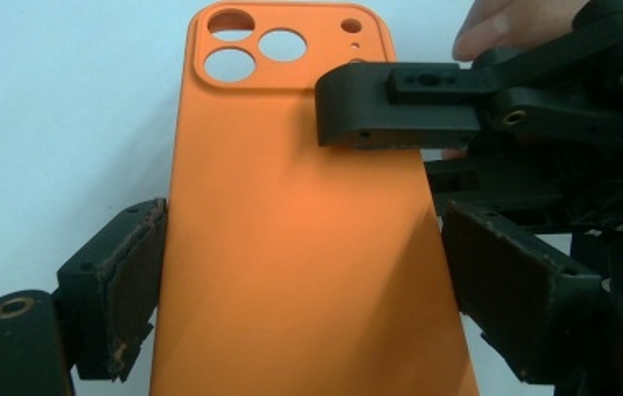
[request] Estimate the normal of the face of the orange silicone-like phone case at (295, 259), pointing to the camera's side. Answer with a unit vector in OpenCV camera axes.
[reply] [0.14, -0.41, -0.90]
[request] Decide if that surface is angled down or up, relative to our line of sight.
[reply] up
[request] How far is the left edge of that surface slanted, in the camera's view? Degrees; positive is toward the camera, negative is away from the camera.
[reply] 6
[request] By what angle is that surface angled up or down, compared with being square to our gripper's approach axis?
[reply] 43 degrees up
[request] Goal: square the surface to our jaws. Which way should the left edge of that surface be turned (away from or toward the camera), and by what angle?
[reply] turn it 2 degrees away from the camera
